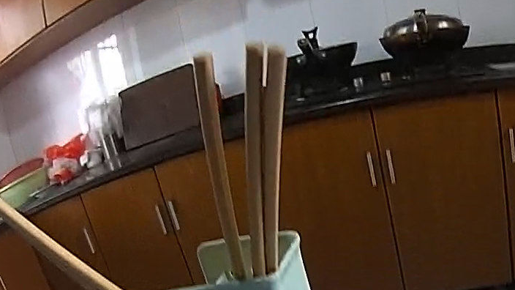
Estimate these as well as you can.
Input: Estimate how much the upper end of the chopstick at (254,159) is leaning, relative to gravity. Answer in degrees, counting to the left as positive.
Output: -12
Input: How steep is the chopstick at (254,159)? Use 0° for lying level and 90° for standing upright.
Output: 62°
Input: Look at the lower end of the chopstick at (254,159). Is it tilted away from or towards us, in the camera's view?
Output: away
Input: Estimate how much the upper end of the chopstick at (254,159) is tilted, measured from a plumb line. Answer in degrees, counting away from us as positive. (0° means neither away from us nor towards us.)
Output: -26
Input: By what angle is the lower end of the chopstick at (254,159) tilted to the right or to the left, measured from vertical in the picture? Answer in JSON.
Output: {"direction": "right", "degrees": 1}
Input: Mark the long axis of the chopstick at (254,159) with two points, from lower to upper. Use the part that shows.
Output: (259,277) and (256,43)
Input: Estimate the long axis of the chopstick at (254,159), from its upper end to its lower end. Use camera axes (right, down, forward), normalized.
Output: [0.03, 0.85, 0.52]
